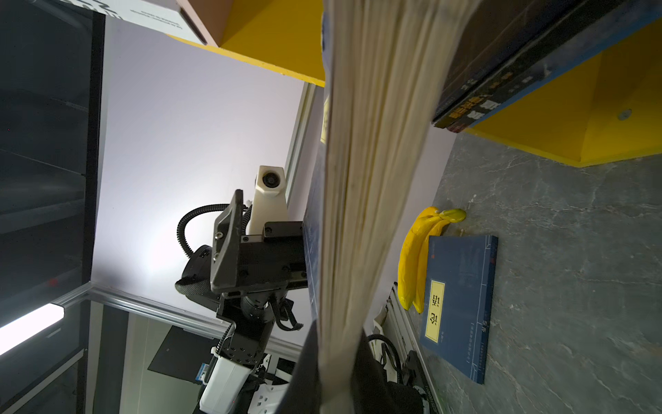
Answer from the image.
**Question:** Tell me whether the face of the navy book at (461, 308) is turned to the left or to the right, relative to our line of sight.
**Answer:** to the left

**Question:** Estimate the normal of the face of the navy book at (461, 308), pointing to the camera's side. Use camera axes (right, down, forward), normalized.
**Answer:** x=-0.94, y=-0.29, z=-0.16

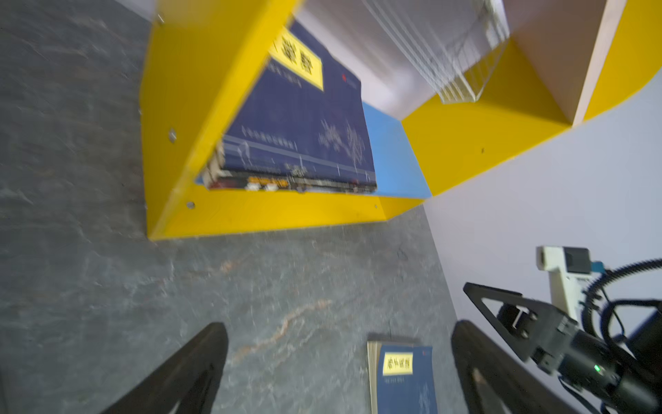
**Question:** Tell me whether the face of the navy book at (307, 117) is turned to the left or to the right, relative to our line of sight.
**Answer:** to the right

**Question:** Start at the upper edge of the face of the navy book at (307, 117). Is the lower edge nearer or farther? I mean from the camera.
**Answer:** nearer

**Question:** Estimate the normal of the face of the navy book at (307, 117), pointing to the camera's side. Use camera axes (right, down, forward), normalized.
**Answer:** x=0.75, y=-0.15, z=-0.65

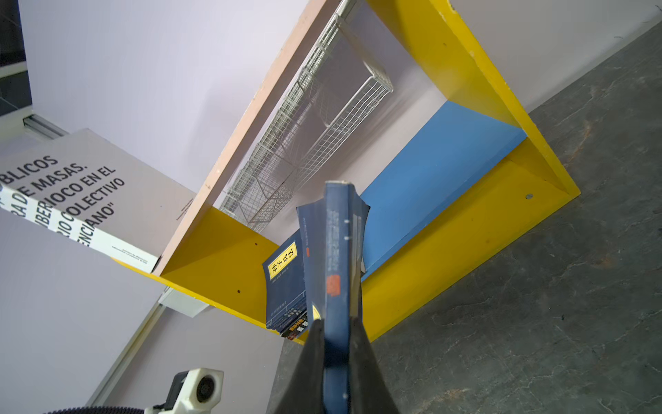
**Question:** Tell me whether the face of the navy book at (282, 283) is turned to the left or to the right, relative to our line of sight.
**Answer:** to the left

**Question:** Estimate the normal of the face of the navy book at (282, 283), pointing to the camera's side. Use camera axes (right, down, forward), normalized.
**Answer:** x=-0.69, y=-0.36, z=-0.62

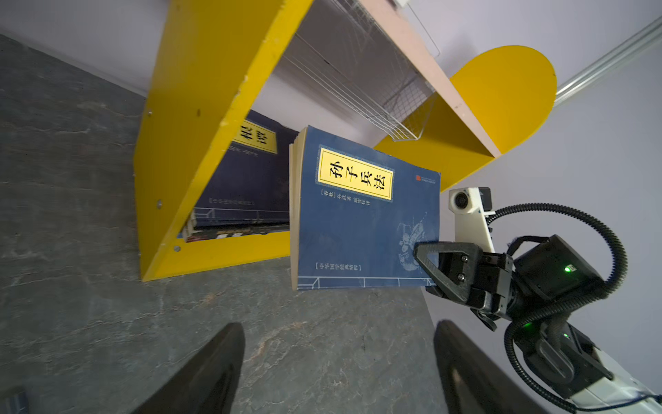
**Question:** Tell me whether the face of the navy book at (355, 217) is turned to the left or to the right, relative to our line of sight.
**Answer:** to the right

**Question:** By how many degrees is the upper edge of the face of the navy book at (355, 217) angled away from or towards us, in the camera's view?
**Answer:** away from us by 4°

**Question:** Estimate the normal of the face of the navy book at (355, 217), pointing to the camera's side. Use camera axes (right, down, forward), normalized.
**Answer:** x=0.53, y=-0.09, z=-0.84

